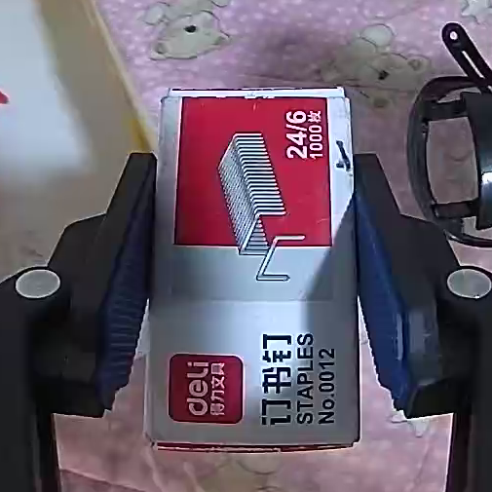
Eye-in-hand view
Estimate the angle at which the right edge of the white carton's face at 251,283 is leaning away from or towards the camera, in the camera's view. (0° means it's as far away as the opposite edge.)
0 degrees.
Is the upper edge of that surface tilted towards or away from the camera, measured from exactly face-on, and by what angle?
Away by 3 degrees.
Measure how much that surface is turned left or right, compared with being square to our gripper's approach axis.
Left by 1 degree.
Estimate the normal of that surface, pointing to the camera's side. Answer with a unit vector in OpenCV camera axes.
x=-0.01, y=-0.12, z=-0.99
